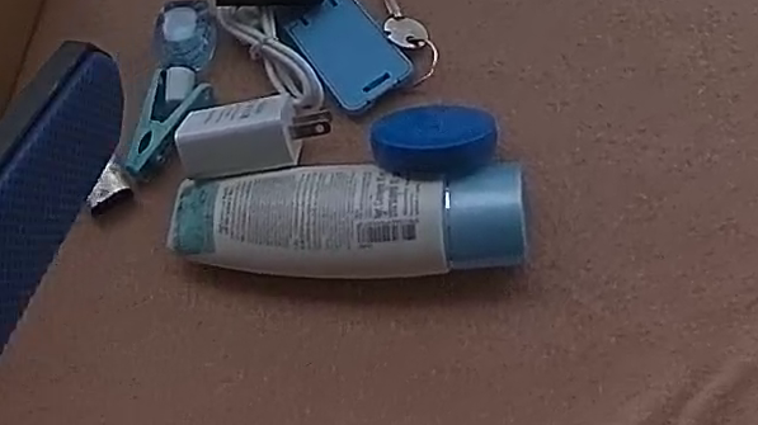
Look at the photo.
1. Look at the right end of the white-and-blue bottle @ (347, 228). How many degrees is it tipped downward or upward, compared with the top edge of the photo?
0 deg
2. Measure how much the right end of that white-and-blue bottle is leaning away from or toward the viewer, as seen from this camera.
toward the viewer by 18 deg
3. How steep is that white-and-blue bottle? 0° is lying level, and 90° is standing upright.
4 deg
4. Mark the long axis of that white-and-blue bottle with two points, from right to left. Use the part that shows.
(528, 221) and (167, 221)
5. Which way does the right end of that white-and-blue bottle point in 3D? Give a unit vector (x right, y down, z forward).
[0.97, -0.03, -0.26]
